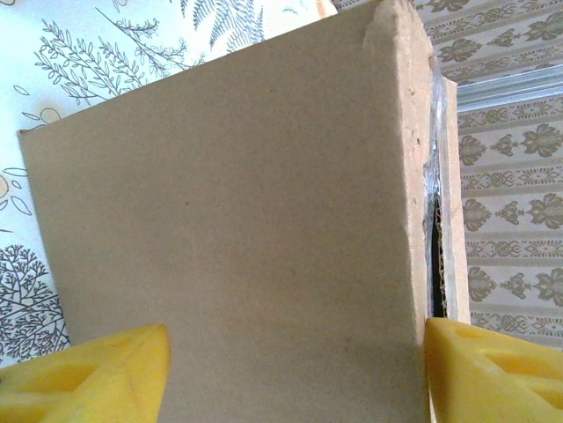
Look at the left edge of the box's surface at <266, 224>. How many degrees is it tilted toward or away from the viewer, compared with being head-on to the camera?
32 degrees away
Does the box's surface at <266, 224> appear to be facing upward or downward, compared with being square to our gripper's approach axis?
up
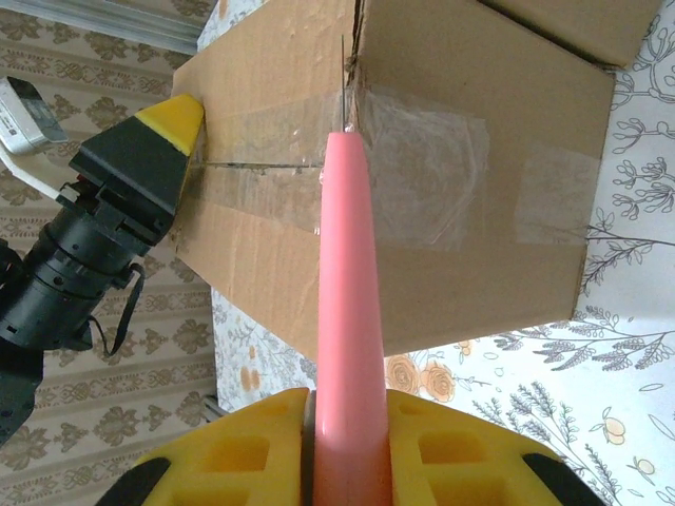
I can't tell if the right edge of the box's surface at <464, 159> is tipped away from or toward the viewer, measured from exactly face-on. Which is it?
away
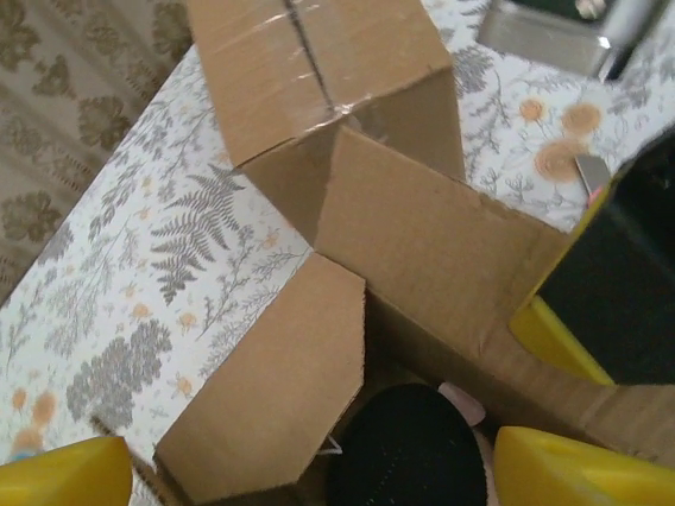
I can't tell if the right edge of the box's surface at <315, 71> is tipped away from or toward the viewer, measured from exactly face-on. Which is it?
toward
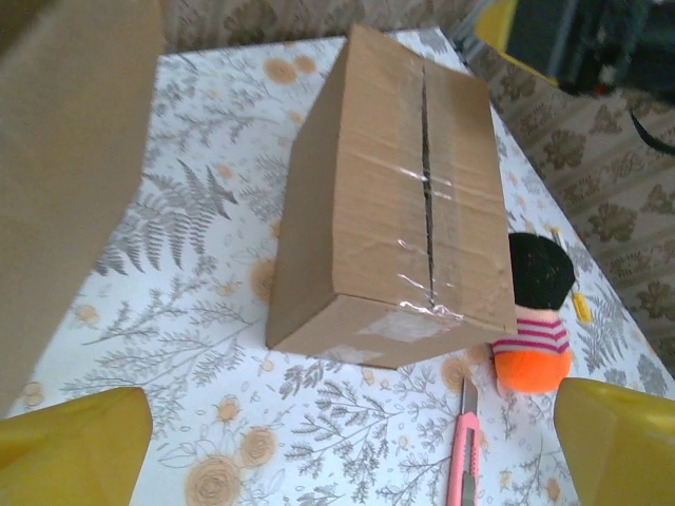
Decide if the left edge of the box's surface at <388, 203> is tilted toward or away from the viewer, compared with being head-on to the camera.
toward
